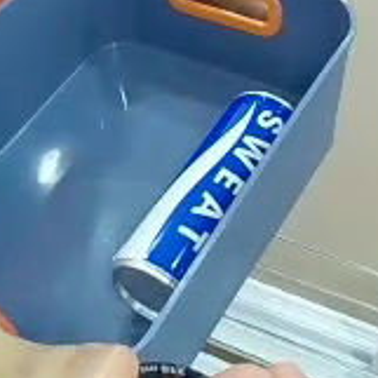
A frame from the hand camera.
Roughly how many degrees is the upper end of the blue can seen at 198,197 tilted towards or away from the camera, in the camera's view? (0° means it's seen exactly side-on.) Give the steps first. Ends: upper 272,92; lower 124,303
Axis, lower to upper (right, down, forward): x=0.50, y=-0.69, z=0.52
Result: 32° away
